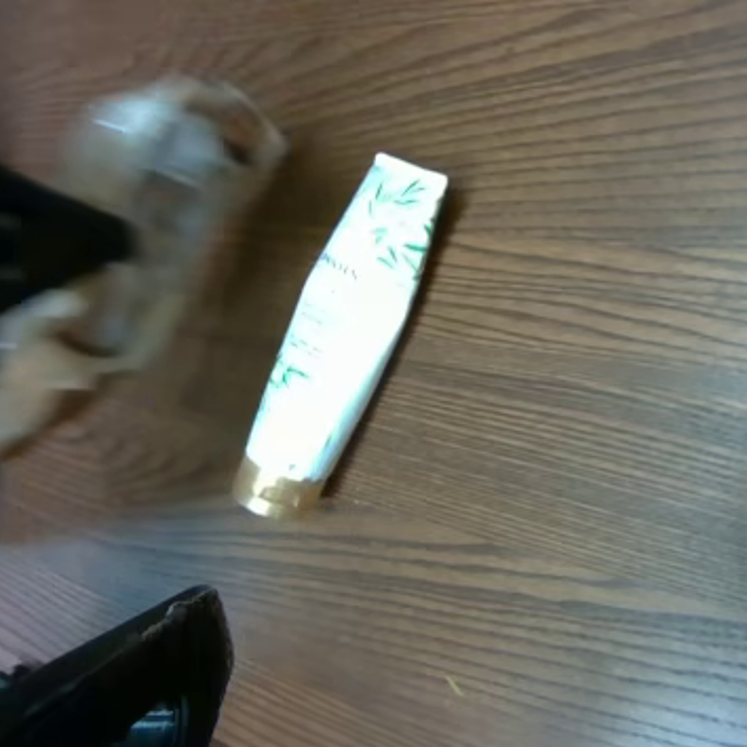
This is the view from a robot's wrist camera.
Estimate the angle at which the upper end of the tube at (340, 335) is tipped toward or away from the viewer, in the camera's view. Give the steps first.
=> Ends: upper (410, 160); lower (268, 517)
Axis, lower to upper (right, down, forward): (0.36, -0.92, -0.13)
Result: toward by 6 degrees
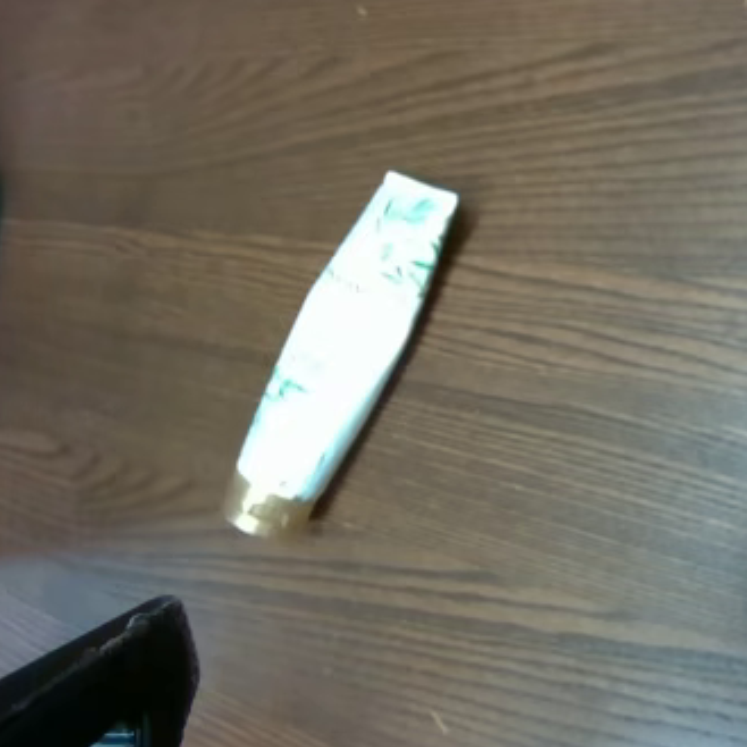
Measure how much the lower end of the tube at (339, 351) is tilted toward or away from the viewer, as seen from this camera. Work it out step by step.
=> Ends: lower (247, 532); upper (428, 180)
Axis, upper to lower (right, down, forward): (-0.45, 0.89, 0.07)
Result: away by 4 degrees
